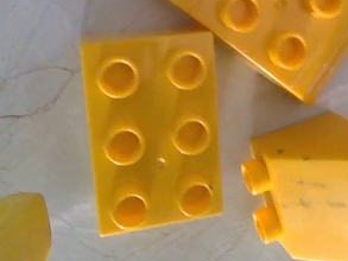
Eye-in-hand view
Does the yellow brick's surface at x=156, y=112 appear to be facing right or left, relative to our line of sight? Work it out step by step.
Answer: Normal (right, down, forward): (0.20, 0.33, -0.92)
Result: Right.
